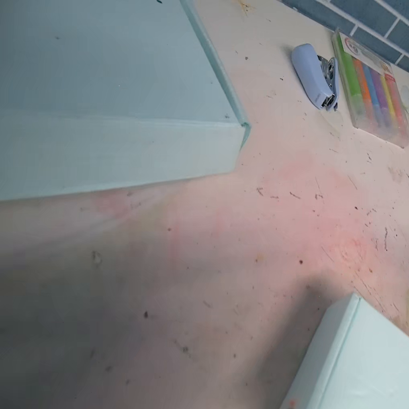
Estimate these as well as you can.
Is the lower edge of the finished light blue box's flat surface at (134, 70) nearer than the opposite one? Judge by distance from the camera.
Yes

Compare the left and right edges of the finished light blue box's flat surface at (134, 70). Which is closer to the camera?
The left edge

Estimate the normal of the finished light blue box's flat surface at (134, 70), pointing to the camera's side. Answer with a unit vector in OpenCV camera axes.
x=0.20, y=-0.50, z=-0.84

